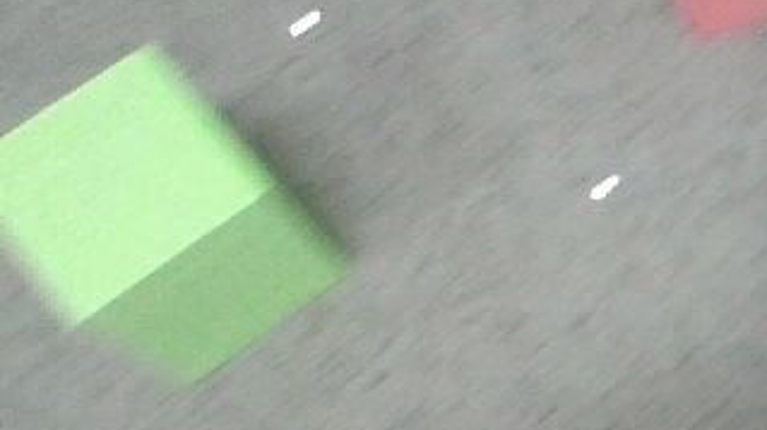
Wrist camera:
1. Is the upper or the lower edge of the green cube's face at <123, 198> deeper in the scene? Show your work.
Normal (right, down, forward): x=-0.30, y=-0.39, z=-0.87
Result: Upper.
